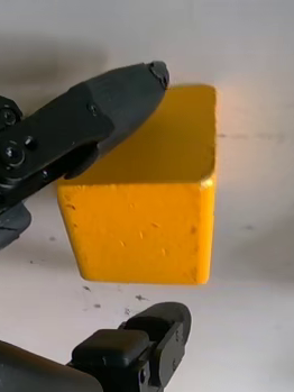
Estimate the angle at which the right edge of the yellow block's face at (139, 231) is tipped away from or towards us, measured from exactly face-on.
towards us by 5°
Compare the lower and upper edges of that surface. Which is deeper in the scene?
the lower edge
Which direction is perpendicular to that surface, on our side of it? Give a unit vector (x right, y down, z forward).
x=-0.04, y=0.59, z=-0.80
